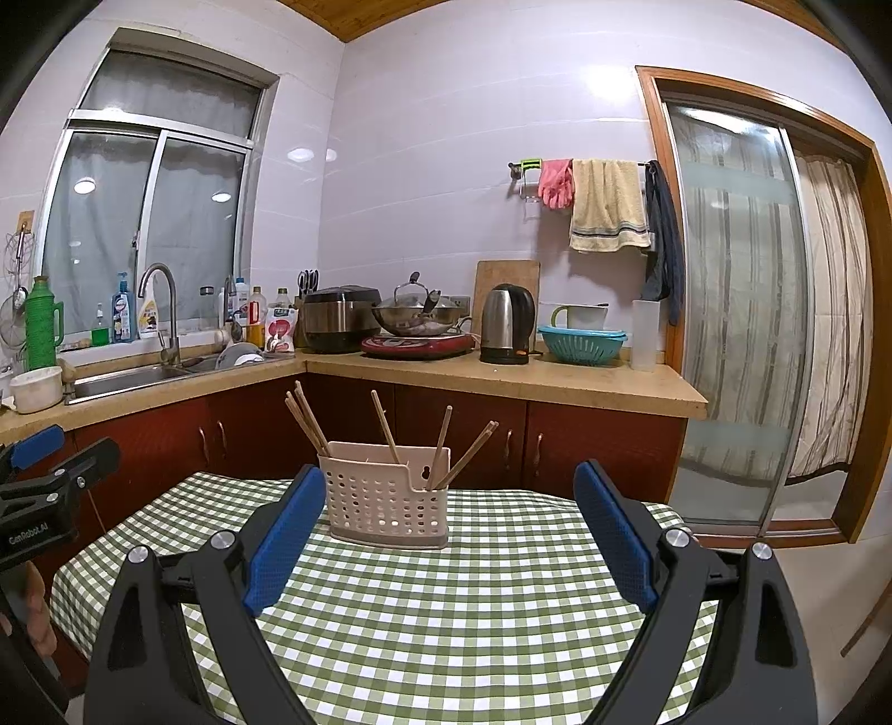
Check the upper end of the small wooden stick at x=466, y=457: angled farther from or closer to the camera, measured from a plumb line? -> Closer
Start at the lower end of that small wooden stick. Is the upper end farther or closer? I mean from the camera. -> Closer
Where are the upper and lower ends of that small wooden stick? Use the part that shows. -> x=496, y=421 and x=435, y=493
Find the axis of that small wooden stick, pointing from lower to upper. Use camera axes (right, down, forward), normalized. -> x=0.47, y=-0.75, z=-0.46
